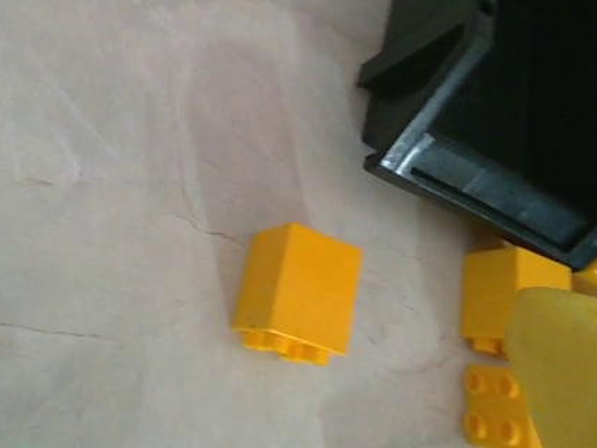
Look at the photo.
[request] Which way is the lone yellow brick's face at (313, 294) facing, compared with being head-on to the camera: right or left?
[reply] right
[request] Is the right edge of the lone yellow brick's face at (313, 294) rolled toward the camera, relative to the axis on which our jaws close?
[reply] no
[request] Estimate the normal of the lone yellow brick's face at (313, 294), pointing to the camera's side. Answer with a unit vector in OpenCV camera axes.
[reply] [0.49, -0.16, -0.86]
